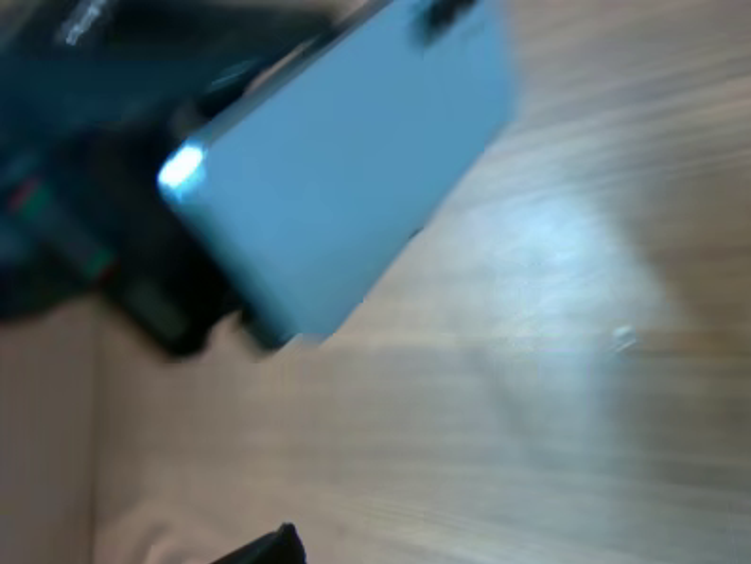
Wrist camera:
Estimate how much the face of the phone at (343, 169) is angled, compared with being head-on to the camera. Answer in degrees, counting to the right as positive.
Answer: 44
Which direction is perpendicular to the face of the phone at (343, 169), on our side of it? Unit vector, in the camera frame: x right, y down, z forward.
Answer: (0.72, 0.17, -0.67)
